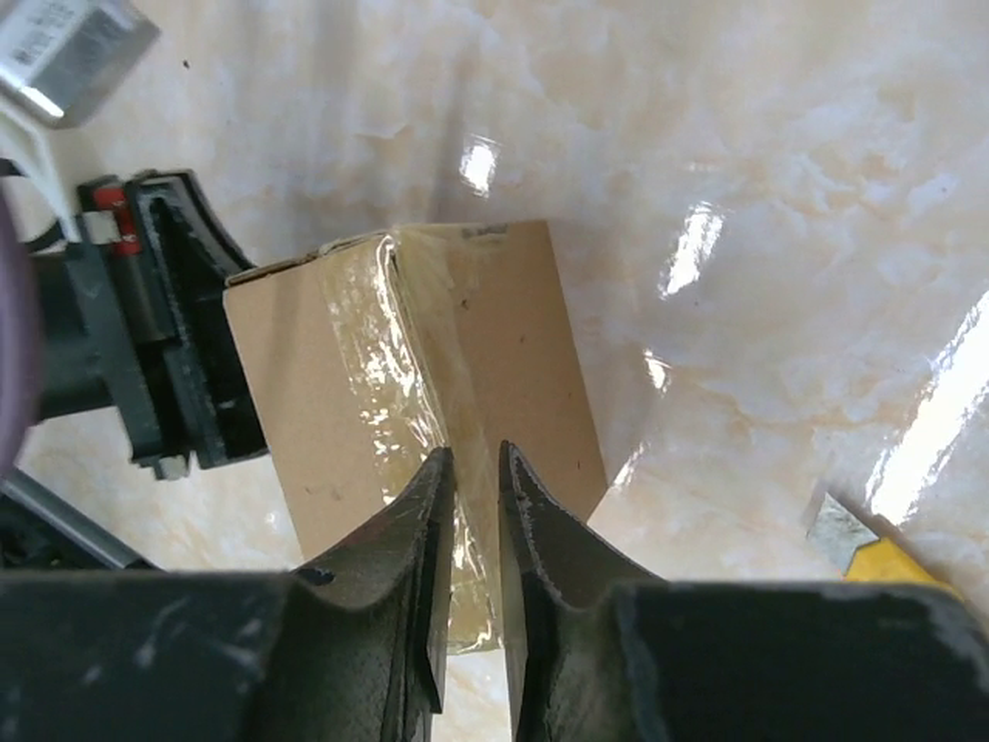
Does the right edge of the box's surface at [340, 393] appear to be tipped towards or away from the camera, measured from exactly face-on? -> Towards.
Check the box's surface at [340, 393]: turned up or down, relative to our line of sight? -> Down.
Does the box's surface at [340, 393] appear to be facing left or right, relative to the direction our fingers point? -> Left.
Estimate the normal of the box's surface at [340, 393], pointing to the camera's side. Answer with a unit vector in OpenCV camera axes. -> (-0.50, 0.25, -0.83)
